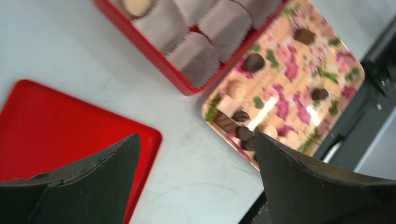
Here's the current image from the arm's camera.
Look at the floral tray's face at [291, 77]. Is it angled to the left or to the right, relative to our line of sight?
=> to the right
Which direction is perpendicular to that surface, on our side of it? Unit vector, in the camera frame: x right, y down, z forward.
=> [0.26, -0.01, -0.97]
